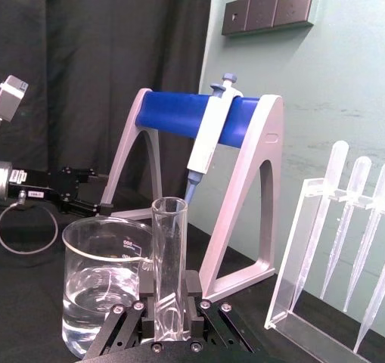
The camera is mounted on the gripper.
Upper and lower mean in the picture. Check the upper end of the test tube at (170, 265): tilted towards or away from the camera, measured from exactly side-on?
towards

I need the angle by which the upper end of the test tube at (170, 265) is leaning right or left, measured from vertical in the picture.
left by 1°

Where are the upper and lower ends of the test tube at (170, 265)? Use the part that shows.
(169, 197) and (172, 340)

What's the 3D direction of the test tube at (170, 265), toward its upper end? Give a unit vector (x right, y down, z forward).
(0.00, -0.97, -0.25)

